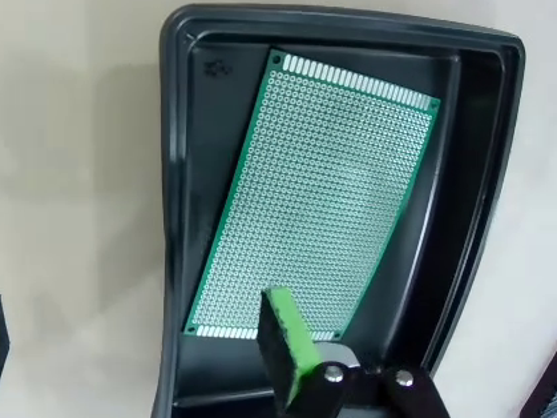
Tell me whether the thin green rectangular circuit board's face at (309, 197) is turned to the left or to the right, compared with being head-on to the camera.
to the right

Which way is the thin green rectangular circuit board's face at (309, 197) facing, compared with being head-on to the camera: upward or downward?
downward

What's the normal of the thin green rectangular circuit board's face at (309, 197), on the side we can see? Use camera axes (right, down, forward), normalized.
x=0.34, y=0.45, z=-0.82

